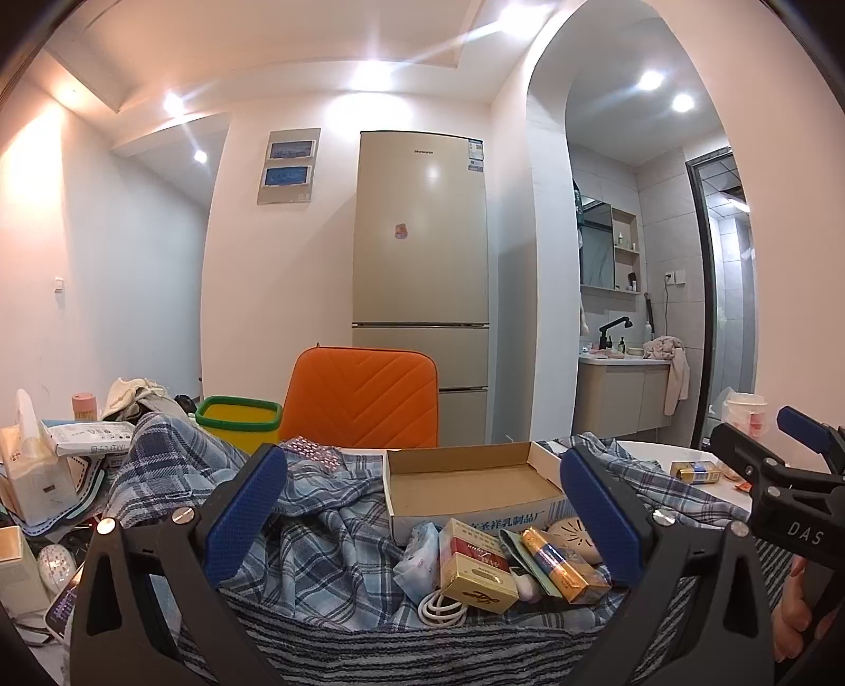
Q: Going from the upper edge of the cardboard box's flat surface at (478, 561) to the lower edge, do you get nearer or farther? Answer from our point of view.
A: Nearer.
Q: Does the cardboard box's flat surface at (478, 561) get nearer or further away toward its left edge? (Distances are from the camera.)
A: Nearer.
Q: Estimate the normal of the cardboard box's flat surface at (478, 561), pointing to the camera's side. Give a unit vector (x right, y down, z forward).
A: [0.51, -0.86, 0.01]
